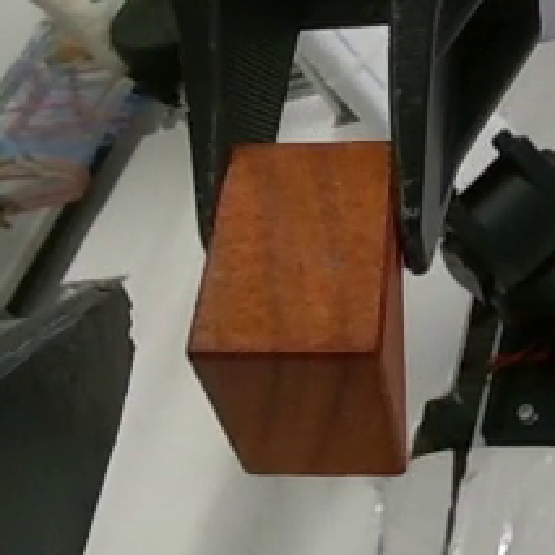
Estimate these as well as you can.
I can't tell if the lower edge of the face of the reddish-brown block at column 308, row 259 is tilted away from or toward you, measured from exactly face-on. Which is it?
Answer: Toward.
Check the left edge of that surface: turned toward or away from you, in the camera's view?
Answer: Away.
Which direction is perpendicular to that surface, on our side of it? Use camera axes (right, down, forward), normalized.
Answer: [-0.23, -0.57, -0.79]
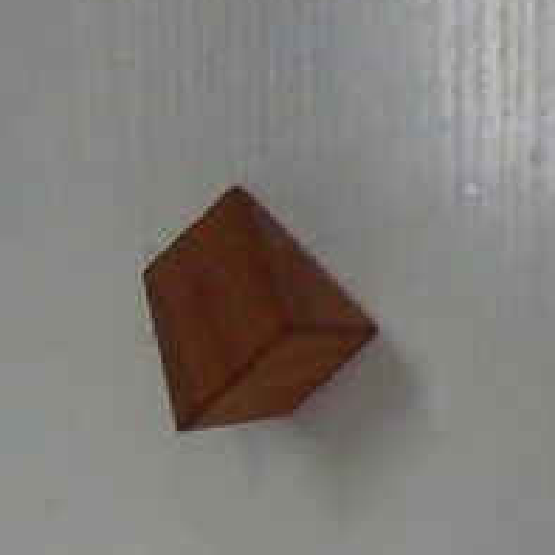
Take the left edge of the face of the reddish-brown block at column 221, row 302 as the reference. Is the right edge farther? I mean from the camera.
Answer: No.
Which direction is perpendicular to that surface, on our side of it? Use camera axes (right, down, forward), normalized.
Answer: [-0.70, -0.55, -0.45]
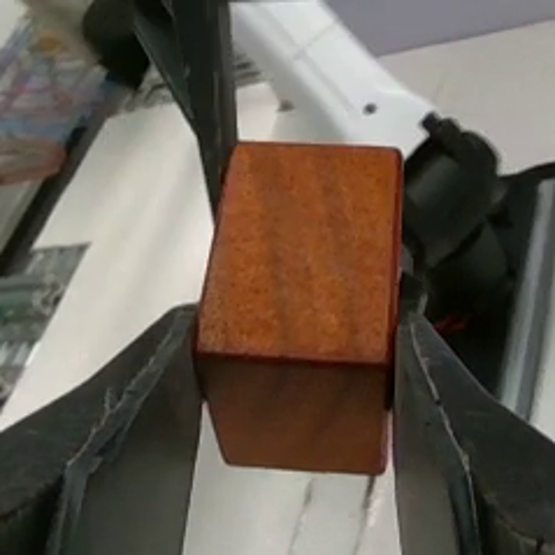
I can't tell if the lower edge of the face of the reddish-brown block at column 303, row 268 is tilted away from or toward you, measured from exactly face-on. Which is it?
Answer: Toward.
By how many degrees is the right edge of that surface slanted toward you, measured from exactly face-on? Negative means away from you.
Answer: 3
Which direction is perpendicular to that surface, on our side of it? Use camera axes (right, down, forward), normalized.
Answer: [-0.06, -0.55, -0.83]
